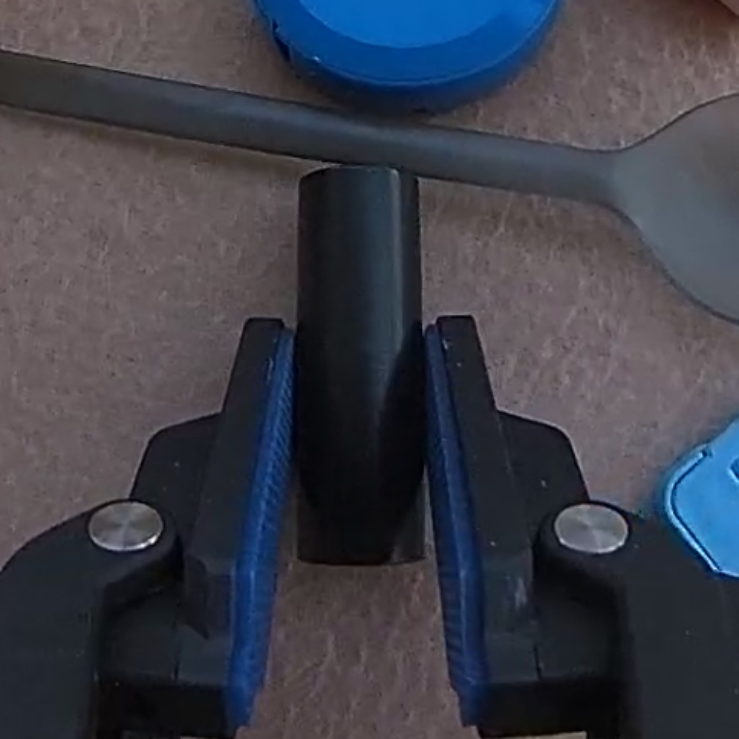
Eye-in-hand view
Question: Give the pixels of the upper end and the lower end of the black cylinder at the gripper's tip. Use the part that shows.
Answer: (353,166) and (366,565)

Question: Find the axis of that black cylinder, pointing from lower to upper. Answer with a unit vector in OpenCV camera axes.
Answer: [-0.03, -1.00, 0.06]

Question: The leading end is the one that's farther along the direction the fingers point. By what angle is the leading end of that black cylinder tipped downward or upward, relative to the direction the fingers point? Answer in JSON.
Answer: {"direction": "up", "degrees": 56}

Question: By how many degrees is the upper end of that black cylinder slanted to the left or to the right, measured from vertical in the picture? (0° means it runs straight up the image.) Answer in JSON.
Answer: {"direction": "left", "degrees": 2}

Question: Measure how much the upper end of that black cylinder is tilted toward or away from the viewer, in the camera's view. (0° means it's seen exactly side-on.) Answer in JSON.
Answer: {"direction": "away", "degrees": 4}

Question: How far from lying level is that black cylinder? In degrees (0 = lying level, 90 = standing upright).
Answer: 3 deg

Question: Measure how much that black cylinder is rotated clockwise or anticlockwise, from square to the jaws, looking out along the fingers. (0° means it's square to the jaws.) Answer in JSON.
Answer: {"direction": "anticlockwise", "degrees": 2}

